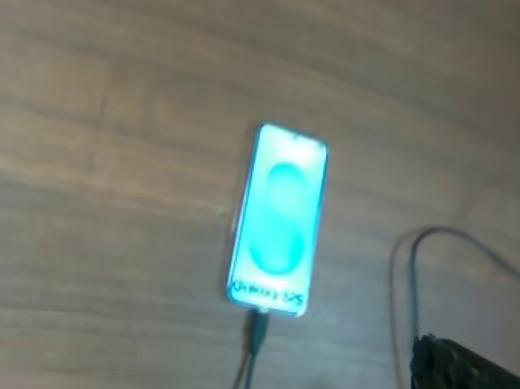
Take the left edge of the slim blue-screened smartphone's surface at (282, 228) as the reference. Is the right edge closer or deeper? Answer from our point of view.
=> Deeper.
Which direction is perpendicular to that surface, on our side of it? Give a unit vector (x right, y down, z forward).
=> [0.49, -0.11, -0.87]
